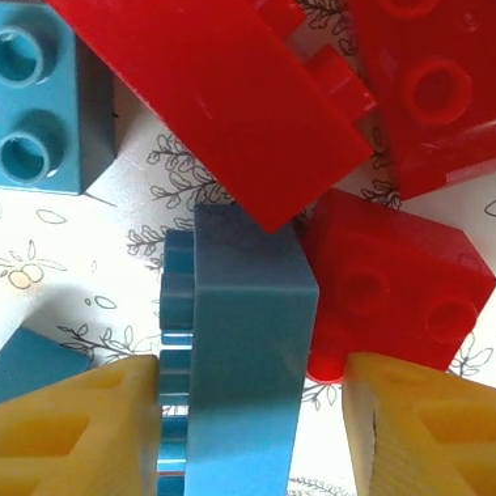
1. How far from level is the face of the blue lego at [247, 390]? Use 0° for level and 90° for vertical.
10°
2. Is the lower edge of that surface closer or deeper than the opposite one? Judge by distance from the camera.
deeper
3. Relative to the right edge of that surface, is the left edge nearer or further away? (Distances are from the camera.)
nearer
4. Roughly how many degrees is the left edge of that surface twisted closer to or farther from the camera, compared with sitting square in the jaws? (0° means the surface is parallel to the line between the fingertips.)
closer to the camera by 6°
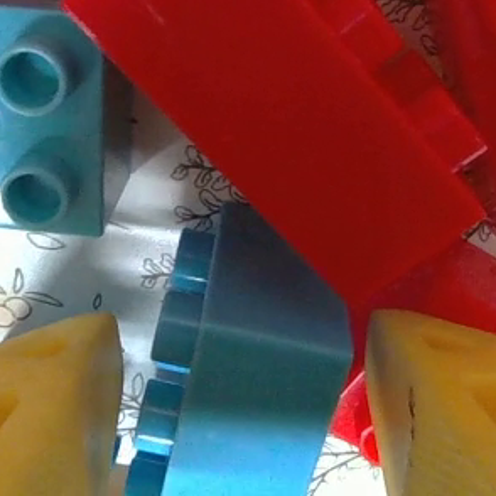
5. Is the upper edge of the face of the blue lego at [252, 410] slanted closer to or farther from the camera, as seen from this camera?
closer to the camera
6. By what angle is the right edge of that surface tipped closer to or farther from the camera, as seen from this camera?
closer to the camera by 4°
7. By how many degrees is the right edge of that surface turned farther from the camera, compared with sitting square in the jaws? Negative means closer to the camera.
-4
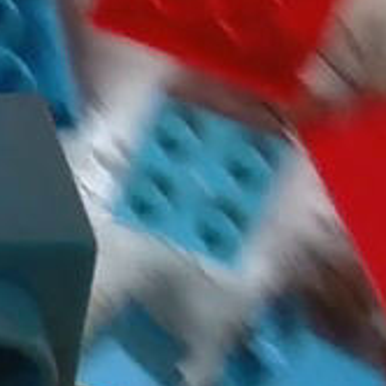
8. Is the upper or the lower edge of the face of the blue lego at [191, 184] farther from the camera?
the lower edge
